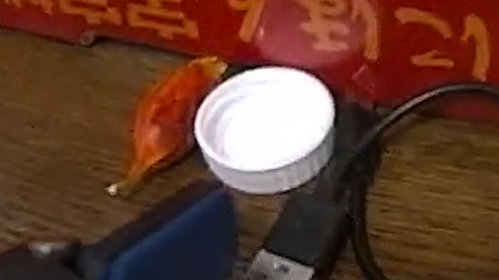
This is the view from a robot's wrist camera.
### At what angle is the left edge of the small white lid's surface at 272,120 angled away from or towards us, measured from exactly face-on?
15 degrees away from us

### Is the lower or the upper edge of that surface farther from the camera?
the upper edge

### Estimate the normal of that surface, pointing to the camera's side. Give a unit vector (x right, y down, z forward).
x=-0.23, y=-0.58, z=-0.78

